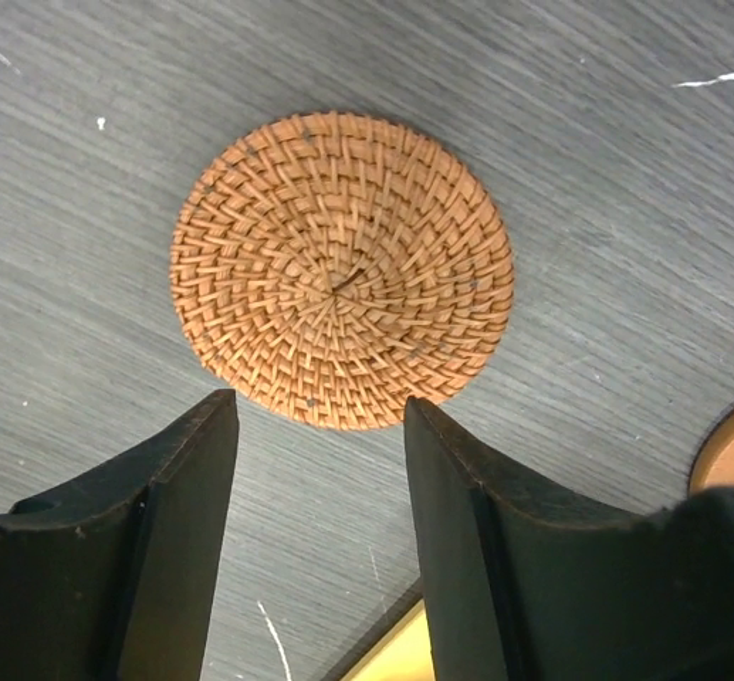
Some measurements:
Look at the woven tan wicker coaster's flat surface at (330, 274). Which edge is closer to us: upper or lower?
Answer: The upper edge
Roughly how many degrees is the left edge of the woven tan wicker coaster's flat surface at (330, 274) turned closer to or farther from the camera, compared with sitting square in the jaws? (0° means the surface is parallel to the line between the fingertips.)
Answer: Farther from the camera by 2°
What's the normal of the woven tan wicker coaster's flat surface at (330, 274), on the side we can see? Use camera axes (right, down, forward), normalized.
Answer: x=0.03, y=0.41, z=-0.91
